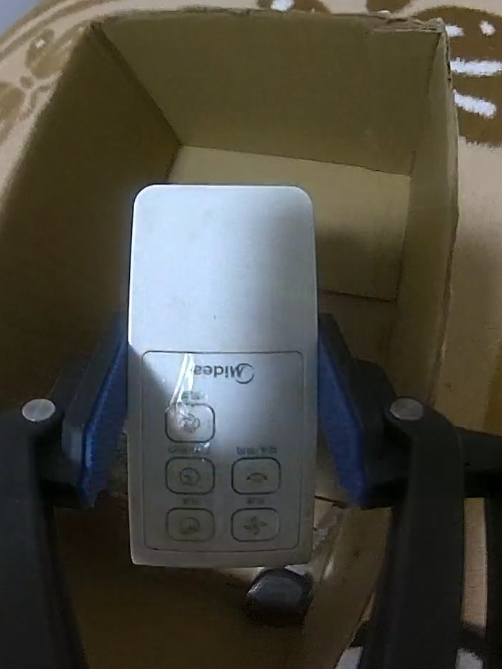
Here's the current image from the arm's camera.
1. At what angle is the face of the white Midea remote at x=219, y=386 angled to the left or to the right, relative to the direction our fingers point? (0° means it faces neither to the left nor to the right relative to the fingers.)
0 deg
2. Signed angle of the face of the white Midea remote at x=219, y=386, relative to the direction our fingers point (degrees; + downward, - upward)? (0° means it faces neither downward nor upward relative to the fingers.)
-32
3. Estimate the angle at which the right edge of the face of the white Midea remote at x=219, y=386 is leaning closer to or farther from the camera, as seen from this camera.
0 deg
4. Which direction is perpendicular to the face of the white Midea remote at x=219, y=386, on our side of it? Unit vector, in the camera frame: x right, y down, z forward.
x=0.07, y=-0.02, z=-1.00
